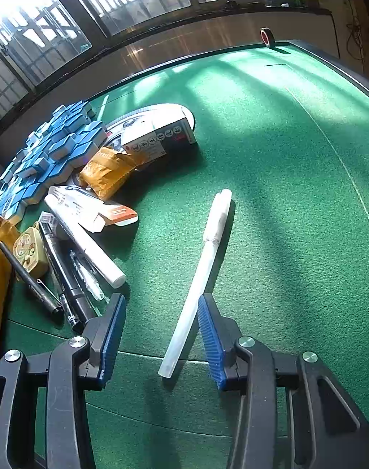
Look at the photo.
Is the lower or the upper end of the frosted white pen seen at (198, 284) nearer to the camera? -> Lower.
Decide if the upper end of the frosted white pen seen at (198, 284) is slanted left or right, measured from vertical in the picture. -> Right.
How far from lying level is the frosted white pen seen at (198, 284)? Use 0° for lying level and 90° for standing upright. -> 1 deg.
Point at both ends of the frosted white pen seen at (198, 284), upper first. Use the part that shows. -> (226, 188) and (163, 377)
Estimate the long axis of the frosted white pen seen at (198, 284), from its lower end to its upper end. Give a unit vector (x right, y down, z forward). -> x=0.31, y=-0.86, z=0.42
